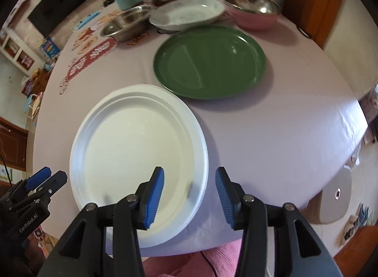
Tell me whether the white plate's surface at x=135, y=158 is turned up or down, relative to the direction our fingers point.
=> up
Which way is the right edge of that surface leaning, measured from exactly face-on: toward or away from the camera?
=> toward the camera
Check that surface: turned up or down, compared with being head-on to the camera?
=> up
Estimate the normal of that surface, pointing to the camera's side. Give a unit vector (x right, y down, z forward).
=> [-0.17, -0.26, -0.95]
